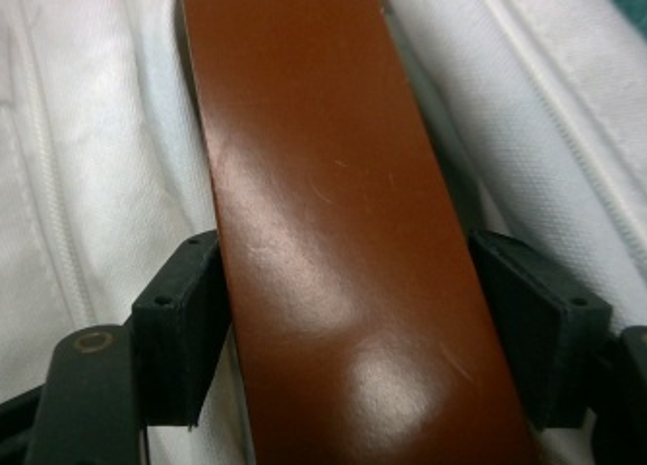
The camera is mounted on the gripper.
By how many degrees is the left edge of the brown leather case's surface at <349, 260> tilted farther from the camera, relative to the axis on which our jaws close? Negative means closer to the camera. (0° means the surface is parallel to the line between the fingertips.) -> -2
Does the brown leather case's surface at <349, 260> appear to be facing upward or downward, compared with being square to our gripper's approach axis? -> Upward.
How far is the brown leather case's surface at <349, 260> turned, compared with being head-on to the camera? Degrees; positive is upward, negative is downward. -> 12
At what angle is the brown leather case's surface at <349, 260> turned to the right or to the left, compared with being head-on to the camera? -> To the right by 7 degrees.
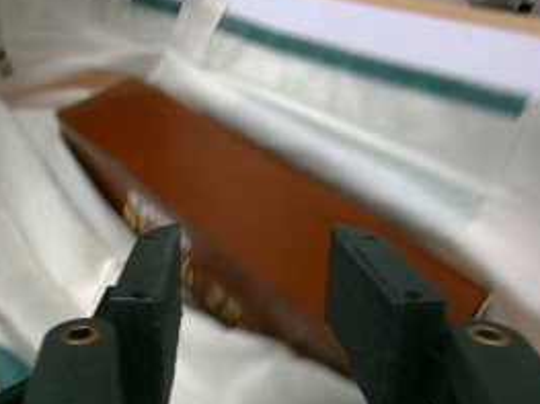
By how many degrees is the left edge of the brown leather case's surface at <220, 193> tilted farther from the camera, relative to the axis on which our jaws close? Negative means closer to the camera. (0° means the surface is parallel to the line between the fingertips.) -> 2
